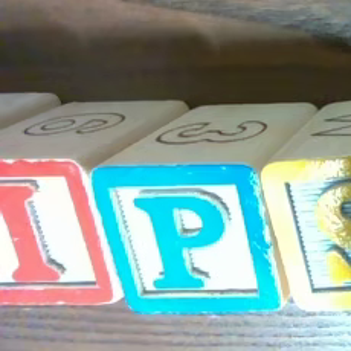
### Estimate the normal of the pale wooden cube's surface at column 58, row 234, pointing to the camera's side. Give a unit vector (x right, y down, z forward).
(-0.53, 0.42, -0.74)

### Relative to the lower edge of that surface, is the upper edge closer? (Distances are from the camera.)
Yes

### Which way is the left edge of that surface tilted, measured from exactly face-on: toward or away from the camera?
Away from the camera

